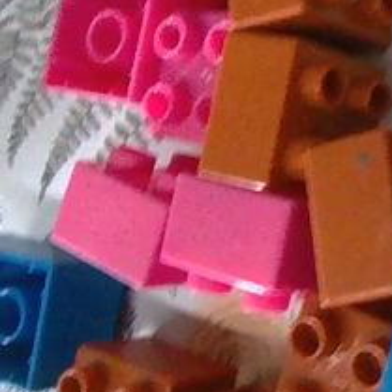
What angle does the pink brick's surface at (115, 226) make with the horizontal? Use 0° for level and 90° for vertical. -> 0°
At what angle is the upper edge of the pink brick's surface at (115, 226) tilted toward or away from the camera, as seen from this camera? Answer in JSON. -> {"direction": "away", "degrees": 3}
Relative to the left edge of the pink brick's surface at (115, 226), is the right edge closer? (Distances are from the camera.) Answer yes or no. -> yes
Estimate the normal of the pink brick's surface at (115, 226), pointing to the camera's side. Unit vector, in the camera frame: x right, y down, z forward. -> [-0.74, -0.06, -0.67]
